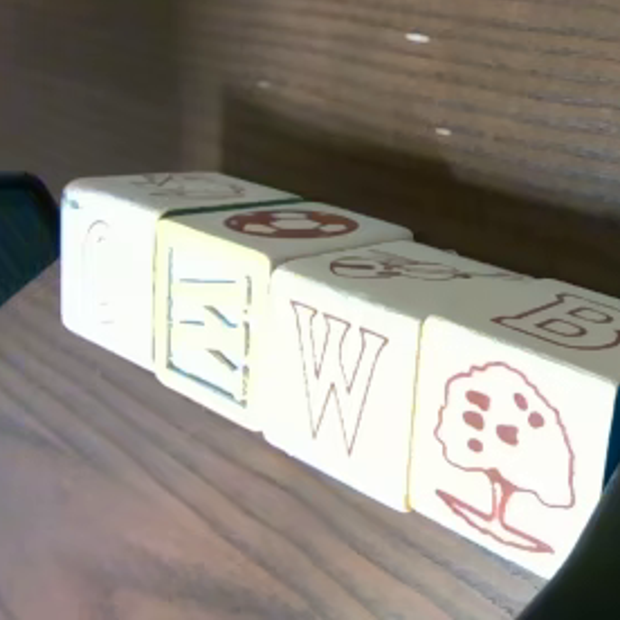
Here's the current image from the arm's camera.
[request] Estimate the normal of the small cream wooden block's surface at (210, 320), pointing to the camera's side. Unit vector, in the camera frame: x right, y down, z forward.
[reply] (-0.78, 0.18, -0.60)
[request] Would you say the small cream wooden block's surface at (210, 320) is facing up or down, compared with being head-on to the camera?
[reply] down
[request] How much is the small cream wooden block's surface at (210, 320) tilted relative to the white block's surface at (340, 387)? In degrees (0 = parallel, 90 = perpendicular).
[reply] 0 degrees
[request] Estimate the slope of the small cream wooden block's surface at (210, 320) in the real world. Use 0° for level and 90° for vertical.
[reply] 1 degree
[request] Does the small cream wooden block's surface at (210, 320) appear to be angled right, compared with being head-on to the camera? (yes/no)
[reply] no
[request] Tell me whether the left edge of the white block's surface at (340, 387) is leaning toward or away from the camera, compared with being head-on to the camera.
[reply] away
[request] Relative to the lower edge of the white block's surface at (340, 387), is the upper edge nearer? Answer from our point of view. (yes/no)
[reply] yes
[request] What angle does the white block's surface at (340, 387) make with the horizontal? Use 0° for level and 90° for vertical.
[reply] 1 degree
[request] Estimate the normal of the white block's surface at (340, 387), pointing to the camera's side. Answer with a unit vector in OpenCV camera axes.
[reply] (-0.78, 0.18, -0.60)
